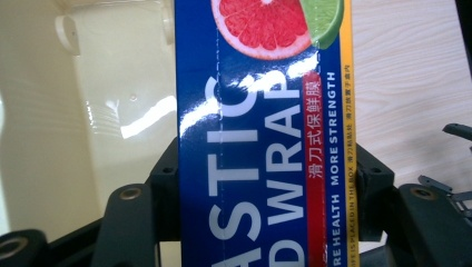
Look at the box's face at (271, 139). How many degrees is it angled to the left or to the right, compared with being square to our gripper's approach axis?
right by 1°
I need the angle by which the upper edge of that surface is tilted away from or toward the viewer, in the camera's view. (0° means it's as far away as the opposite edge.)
toward by 2°
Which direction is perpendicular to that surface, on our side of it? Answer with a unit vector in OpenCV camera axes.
x=0.02, y=0.01, z=-1.00
